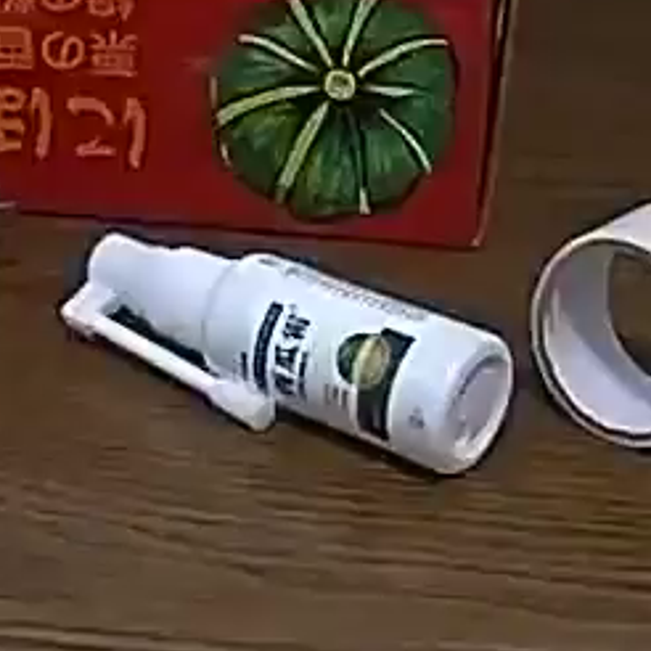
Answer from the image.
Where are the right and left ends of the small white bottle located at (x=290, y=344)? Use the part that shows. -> (x=506, y=410) and (x=73, y=278)
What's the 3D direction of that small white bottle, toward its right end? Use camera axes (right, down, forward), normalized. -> [0.79, 0.23, -0.56]
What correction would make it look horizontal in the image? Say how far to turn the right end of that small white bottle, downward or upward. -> Turn it up by 17 degrees.
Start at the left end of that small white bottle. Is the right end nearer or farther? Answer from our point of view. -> Nearer.
